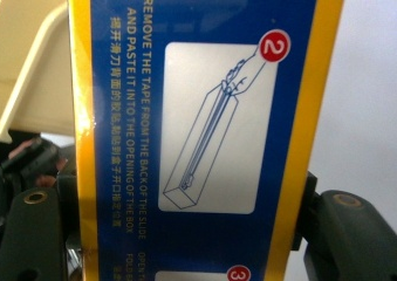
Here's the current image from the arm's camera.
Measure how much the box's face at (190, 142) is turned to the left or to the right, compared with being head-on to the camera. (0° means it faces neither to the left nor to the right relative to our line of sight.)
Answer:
right by 7°
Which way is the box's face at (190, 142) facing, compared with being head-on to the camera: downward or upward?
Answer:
down
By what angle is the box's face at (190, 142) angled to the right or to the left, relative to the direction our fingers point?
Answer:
left by 2°
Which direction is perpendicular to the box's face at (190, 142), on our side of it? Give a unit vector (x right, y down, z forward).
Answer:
[0.15, 0.25, -0.96]
